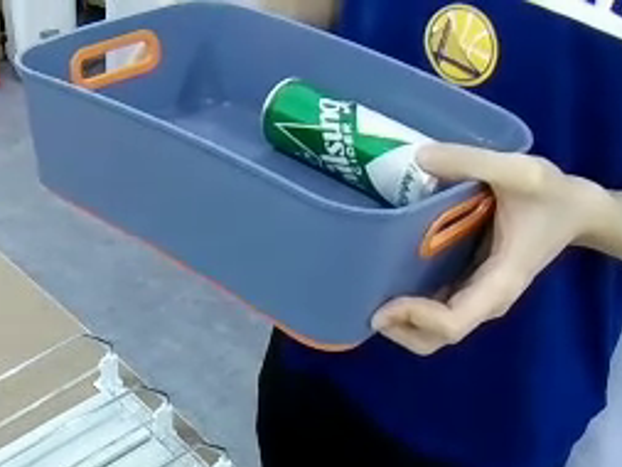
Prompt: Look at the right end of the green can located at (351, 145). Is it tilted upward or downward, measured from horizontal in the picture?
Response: down

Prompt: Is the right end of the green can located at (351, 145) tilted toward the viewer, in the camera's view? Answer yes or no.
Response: yes

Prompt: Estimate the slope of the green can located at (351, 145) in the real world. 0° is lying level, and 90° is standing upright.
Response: 7 degrees

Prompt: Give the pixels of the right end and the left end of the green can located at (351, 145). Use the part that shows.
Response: (436, 192) and (265, 103)

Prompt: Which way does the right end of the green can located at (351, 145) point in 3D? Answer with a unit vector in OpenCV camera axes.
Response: [0.65, 0.42, -0.63]

